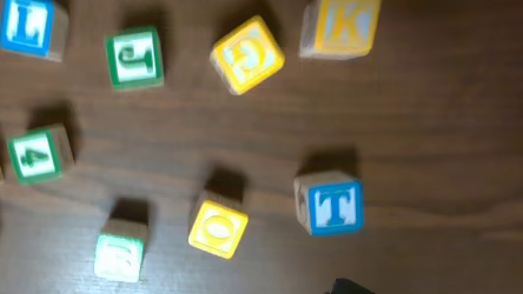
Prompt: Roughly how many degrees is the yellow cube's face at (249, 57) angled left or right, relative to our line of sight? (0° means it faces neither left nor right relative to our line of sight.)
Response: Right by 9 degrees

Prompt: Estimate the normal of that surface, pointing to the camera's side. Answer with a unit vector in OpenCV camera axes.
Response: [0.19, 0.17, -0.97]

